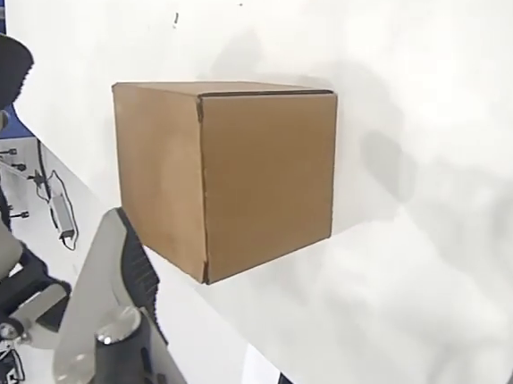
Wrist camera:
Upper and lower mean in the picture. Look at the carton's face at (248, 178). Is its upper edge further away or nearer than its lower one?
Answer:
nearer
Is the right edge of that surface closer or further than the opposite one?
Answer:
further
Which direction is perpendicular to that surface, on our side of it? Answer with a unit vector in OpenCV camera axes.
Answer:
(0.61, 0.24, -0.75)
